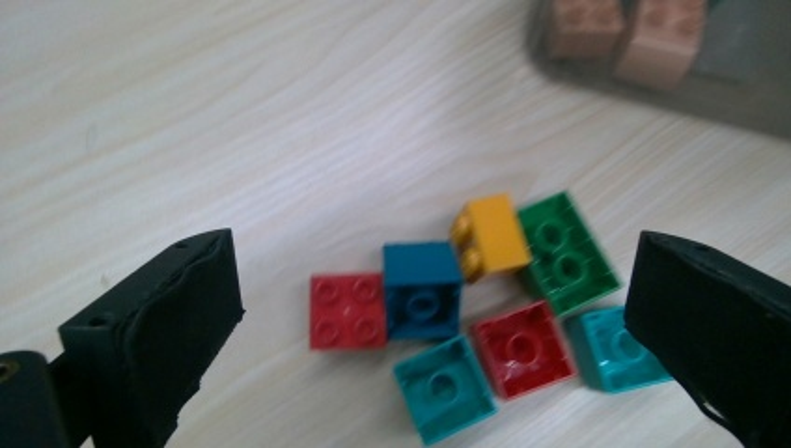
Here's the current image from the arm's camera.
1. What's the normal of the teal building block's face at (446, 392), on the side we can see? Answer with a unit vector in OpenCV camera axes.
(0.03, -0.32, -0.95)
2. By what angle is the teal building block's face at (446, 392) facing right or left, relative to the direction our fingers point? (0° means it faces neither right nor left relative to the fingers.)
Right by 2 degrees
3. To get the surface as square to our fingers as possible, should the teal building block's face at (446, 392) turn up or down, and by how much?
Turn it down by 36 degrees
